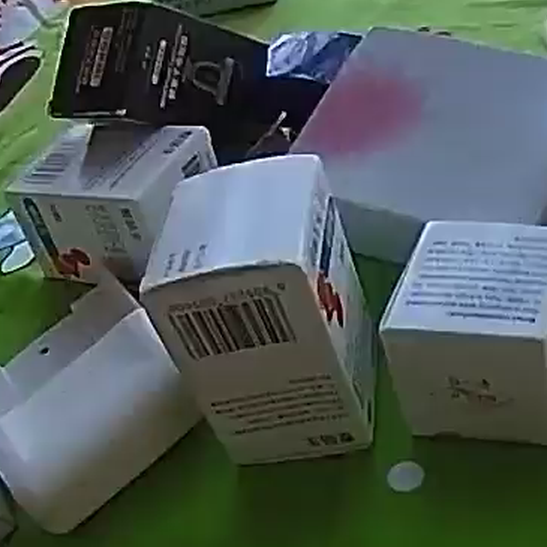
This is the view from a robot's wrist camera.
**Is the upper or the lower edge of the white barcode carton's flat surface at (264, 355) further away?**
the lower edge

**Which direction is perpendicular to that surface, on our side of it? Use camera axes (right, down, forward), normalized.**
[-0.09, 0.68, -0.72]

